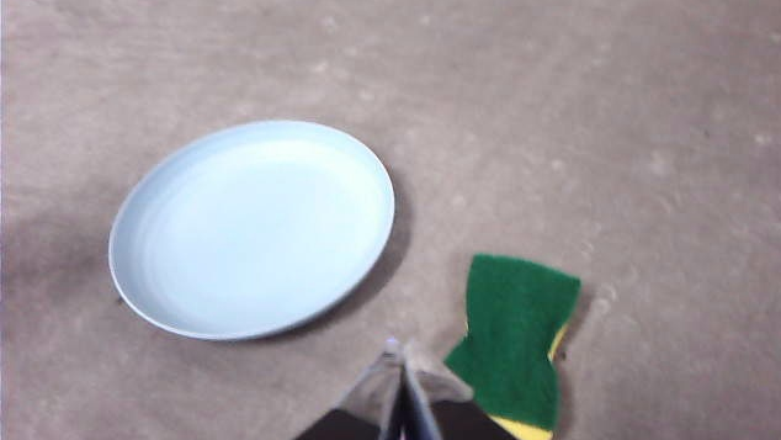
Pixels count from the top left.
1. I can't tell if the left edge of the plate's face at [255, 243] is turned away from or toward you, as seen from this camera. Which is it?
away from me
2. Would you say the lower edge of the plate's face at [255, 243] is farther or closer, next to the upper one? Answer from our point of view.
closer
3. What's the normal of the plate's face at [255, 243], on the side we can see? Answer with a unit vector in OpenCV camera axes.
x=-0.09, y=-0.64, z=-0.76
